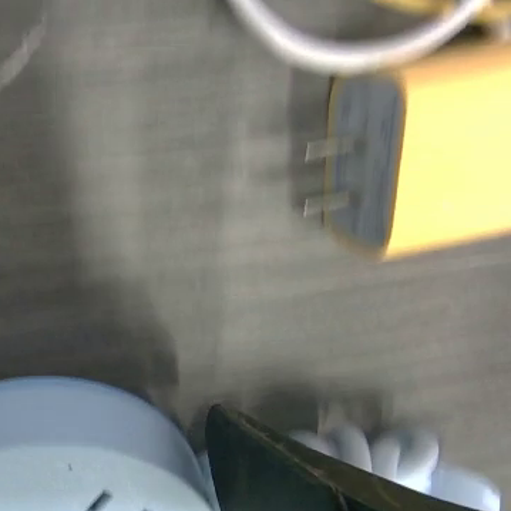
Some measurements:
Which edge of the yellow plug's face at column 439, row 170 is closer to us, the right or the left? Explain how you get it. Normal (right, down, forward): (0.44, 0.32, -0.84)
Result: The left edge
